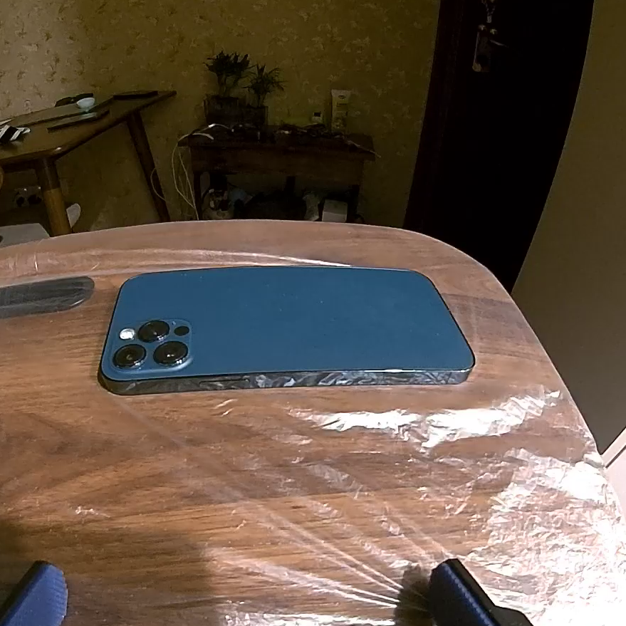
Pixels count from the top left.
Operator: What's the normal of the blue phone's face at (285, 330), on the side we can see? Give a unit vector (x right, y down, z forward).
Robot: (0.10, -0.79, -0.60)
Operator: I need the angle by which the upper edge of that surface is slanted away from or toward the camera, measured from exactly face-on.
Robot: 50 degrees away
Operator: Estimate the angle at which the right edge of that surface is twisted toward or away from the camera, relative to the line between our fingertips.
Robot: 0 degrees
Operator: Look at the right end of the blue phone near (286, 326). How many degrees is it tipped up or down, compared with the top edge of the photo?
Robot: 1 degree down
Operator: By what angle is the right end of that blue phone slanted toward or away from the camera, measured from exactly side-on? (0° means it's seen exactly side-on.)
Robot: 6 degrees away
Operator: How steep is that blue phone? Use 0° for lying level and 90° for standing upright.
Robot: 1 degree
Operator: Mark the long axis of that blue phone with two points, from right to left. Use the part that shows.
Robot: (475, 336) and (97, 331)
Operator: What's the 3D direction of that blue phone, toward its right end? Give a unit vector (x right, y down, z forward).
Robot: (0.99, 0.02, 0.14)
